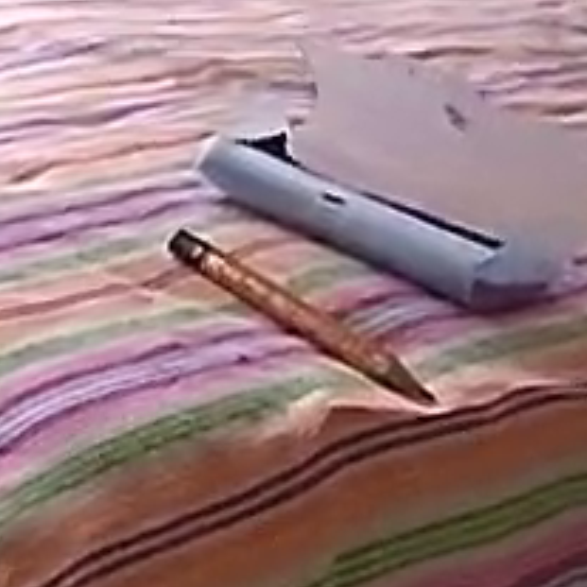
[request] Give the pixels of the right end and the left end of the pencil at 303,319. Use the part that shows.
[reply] 435,400 and 169,240
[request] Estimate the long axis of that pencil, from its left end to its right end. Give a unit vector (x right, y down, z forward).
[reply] [0.60, 0.34, -0.72]
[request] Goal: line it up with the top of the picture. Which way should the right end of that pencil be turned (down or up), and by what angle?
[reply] turn it 31 deg up
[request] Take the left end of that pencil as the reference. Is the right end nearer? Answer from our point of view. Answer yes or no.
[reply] yes
